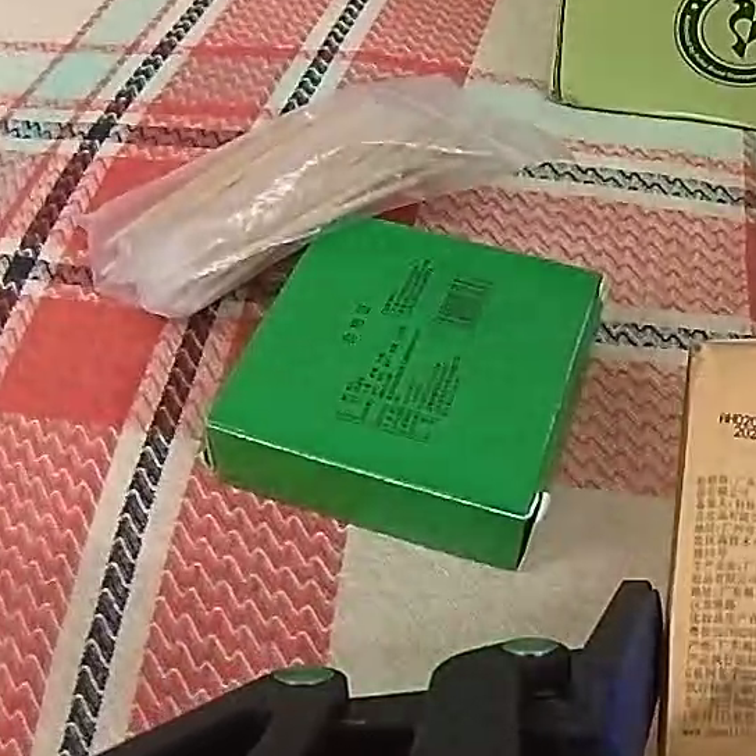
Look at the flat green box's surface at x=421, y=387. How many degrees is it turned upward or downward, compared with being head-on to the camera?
38 degrees upward
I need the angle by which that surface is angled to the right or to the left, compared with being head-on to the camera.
2 degrees to the left
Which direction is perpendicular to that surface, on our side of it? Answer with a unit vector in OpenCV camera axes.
[-0.07, -0.62, -0.78]
